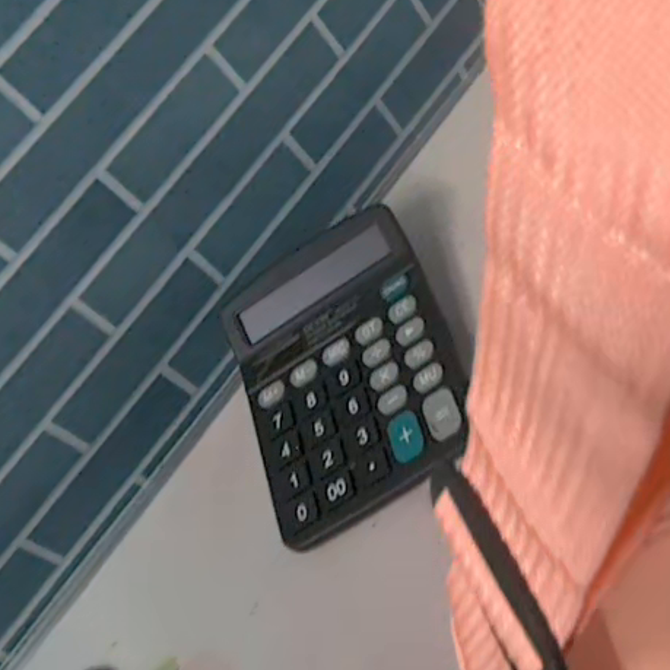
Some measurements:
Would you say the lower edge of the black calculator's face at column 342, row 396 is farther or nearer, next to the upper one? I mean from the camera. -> Nearer
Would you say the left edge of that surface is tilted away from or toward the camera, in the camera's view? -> Away from the camera
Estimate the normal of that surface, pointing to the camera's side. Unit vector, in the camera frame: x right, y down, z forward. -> (-0.48, -0.32, -0.82)
